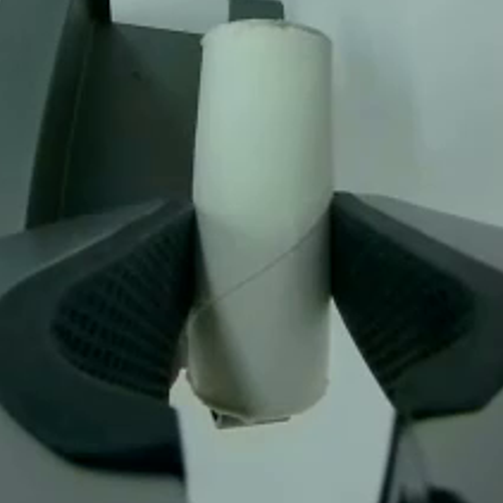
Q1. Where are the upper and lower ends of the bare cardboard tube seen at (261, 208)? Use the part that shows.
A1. (262, 20) and (260, 423)

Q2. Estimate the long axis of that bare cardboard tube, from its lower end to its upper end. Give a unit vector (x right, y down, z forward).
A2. [0.00, -0.95, -0.32]

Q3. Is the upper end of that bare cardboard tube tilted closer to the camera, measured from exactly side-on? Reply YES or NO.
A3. YES

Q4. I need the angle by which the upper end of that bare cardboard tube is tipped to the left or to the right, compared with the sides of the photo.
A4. 0 degrees.

